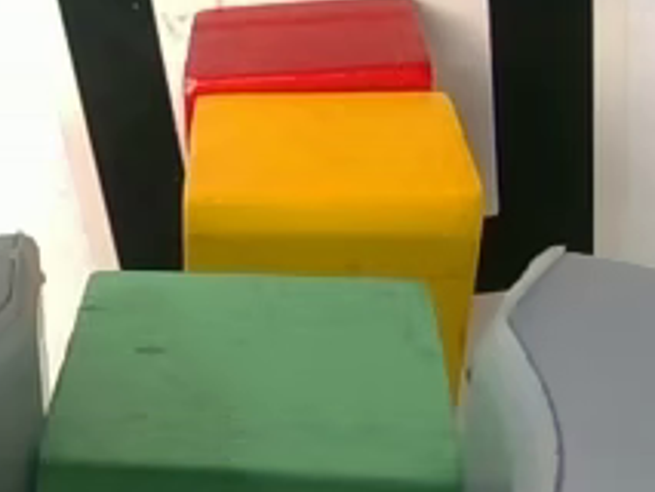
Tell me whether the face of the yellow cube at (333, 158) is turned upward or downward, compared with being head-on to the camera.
up

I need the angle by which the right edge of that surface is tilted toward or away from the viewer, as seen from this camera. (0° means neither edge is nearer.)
4° away

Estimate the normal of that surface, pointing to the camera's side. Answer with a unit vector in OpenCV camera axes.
[0.04, -0.85, -0.52]

